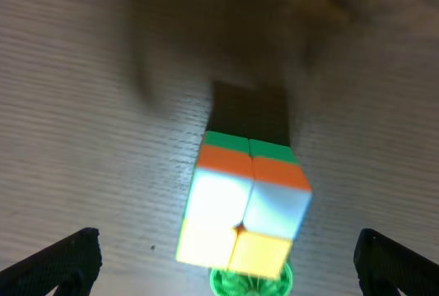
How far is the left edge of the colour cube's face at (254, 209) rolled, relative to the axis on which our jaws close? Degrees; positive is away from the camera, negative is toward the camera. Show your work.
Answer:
Normal (right, down, forward): (-0.04, 0.37, -0.93)
Line between the fingertips: (1.00, 0.01, -0.02)
Result: 2
